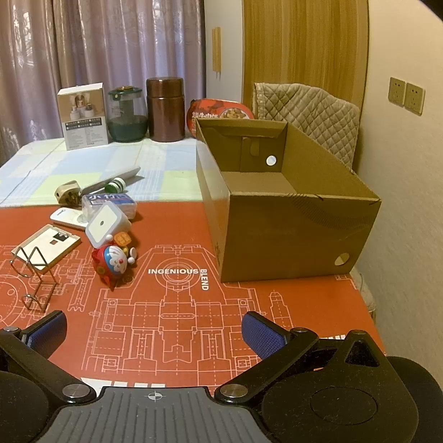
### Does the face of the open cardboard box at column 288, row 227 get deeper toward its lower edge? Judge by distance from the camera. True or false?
true

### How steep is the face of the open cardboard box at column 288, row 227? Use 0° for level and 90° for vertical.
89 deg

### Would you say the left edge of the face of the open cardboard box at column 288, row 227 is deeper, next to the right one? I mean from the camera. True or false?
false

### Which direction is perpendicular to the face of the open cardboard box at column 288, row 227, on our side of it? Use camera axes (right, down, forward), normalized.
(0.15, 0.57, -0.80)

